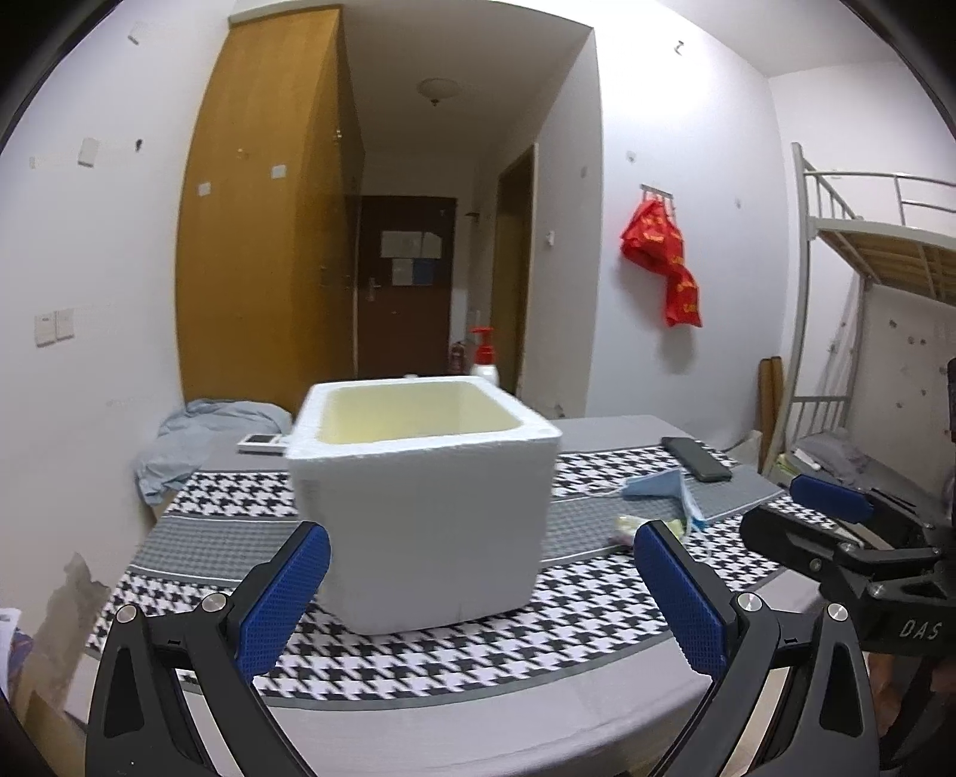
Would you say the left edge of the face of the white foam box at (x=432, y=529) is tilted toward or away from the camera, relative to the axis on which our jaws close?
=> Toward.
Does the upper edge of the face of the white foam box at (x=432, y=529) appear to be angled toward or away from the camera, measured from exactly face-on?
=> Toward.
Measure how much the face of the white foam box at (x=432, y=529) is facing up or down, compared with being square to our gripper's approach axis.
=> 3° down.
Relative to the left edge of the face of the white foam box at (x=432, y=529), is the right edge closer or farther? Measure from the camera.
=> Farther.
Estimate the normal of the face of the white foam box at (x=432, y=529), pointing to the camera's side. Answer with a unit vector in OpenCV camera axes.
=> x=0.32, y=0.24, z=-0.92
